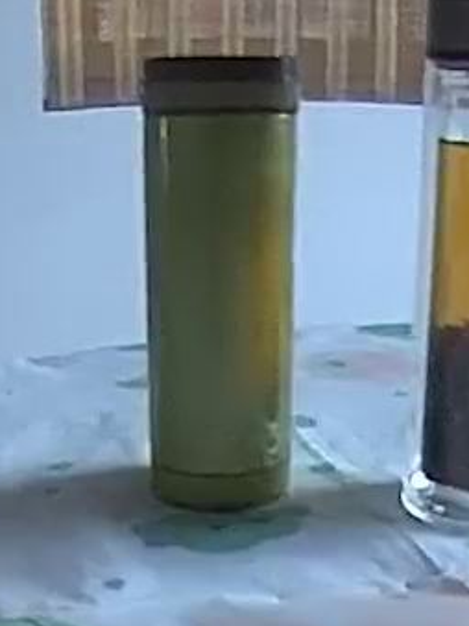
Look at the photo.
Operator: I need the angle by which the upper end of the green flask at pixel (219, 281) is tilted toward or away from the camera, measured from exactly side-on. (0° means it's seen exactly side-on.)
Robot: Toward the camera by 10 degrees
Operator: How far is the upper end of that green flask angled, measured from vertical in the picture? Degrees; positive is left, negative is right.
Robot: 2
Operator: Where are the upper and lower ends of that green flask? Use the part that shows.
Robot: (211, 55) and (229, 511)
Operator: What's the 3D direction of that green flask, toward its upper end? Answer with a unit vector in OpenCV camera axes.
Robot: x=-0.04, y=-0.98, z=-0.19
